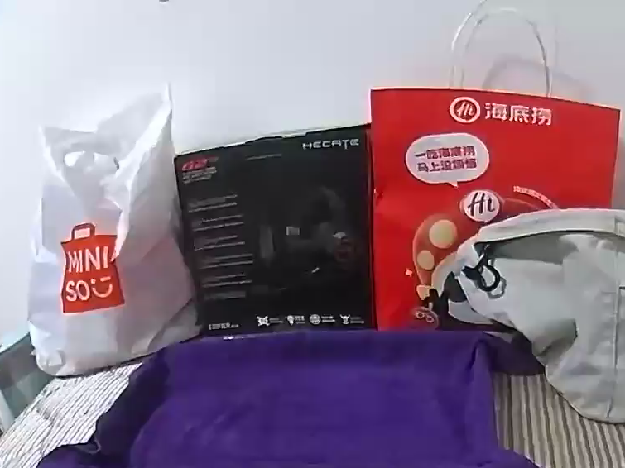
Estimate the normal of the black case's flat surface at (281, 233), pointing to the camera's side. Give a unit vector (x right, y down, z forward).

(-0.28, 0.23, -0.93)

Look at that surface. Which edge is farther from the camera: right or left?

Left.

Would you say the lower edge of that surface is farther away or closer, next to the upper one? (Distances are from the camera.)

Farther away.

